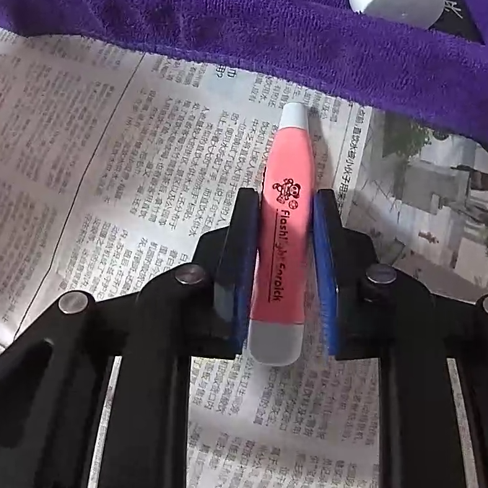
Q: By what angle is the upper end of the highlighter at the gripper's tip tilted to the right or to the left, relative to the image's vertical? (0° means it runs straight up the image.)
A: 4° to the right
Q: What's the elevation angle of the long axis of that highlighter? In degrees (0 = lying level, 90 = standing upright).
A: 0°
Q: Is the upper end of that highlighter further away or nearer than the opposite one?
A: further away
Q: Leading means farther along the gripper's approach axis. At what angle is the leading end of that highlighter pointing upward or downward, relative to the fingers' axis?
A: 46° upward
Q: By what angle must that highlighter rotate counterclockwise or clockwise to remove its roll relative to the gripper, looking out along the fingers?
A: turn it 6° counterclockwise
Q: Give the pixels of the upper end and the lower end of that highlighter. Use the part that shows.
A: (294,102) and (274,366)
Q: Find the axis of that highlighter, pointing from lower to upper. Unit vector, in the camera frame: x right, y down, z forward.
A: [0.11, -0.99, 0.12]
